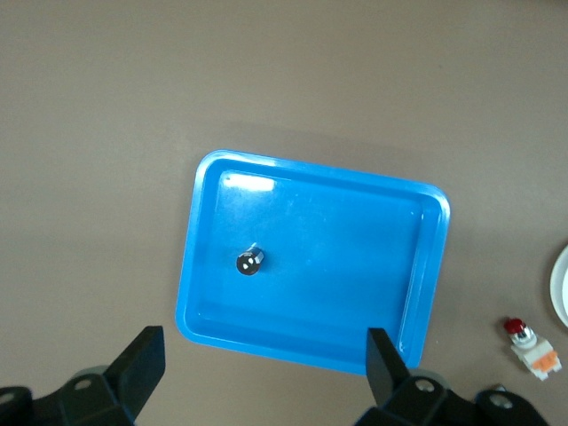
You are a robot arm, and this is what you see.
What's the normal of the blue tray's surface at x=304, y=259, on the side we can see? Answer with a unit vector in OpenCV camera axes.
(-0.05, 0.05, -1.00)
